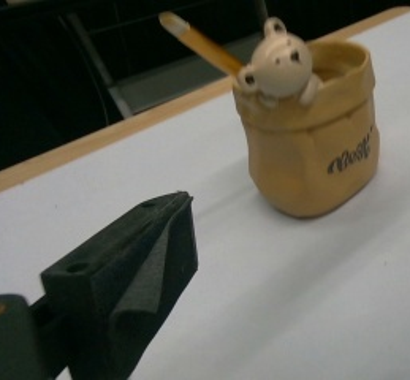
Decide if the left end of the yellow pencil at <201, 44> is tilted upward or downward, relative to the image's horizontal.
Upward
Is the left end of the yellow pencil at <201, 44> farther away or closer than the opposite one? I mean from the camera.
Closer
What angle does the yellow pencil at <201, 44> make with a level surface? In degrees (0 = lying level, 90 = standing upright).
49 degrees
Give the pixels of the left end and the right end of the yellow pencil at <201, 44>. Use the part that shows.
<159, 14> and <239, 71>
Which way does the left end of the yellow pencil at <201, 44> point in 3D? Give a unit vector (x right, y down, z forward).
(-0.69, -0.15, -0.71)
